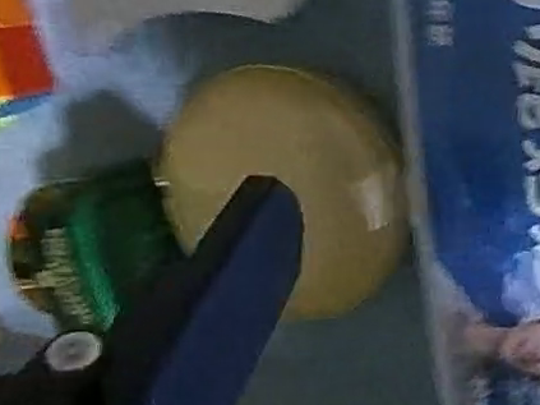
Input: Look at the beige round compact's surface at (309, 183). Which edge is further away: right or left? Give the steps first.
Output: Normal (right, down, forward): (-0.27, 0.24, -0.93)
Result: the left edge
